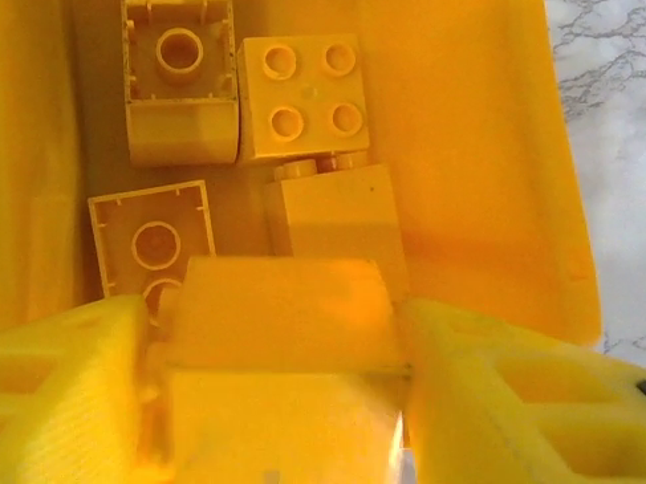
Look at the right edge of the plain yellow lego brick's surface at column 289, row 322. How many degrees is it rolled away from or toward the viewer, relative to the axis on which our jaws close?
Away from the viewer by 4 degrees

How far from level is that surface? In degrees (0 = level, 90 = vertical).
59 degrees

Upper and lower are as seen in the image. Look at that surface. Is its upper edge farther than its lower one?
Yes

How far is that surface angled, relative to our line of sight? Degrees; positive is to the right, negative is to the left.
8

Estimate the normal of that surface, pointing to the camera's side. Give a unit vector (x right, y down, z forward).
(0.12, -0.82, -0.56)

